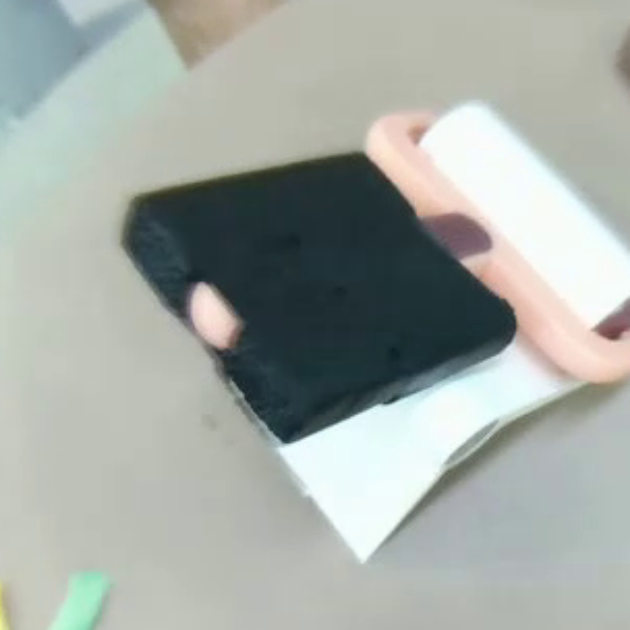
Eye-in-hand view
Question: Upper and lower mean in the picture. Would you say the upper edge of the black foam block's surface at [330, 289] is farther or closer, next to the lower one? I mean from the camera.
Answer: farther

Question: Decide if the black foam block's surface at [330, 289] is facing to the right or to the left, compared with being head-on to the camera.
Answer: right

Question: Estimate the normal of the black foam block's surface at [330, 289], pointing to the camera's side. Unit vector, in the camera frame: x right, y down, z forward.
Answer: (0.33, -0.63, -0.70)

